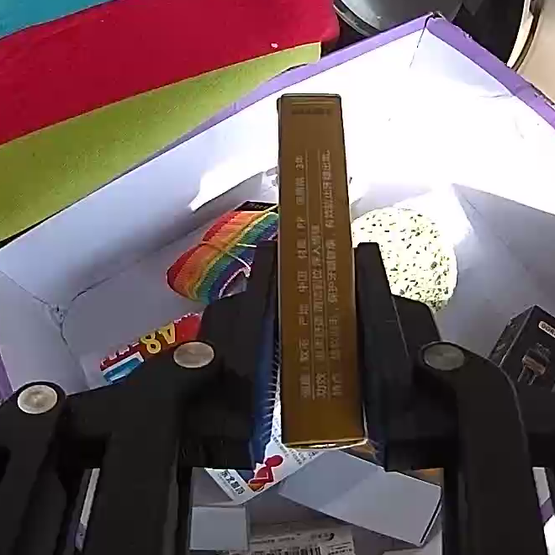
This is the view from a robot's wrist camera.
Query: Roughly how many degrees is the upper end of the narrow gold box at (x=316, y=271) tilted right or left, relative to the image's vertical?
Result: 2° left
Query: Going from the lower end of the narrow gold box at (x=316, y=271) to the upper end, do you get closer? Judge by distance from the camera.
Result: no
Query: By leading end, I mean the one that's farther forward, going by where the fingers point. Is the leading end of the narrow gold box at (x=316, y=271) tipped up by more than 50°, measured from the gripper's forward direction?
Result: no
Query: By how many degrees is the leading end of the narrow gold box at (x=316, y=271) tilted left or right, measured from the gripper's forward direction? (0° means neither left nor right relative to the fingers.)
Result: 2° left
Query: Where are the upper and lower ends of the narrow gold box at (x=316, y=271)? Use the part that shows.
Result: (x=308, y=94) and (x=323, y=447)
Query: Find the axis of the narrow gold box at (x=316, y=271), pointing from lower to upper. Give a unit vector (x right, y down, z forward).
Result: [0.00, -0.93, 0.36]
